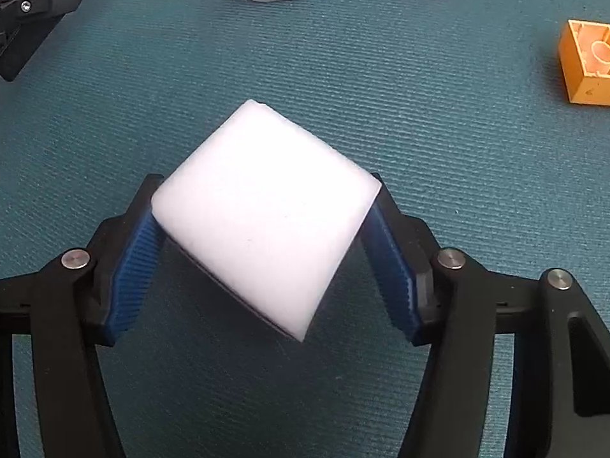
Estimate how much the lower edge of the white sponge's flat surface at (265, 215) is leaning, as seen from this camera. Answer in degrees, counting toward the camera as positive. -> 17
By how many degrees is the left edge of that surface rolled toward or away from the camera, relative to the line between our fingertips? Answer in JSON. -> {"direction": "away", "degrees": 1}
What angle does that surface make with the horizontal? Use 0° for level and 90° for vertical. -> 10 deg
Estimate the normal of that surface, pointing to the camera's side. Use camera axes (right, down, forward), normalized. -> [0.09, -0.27, -0.96]
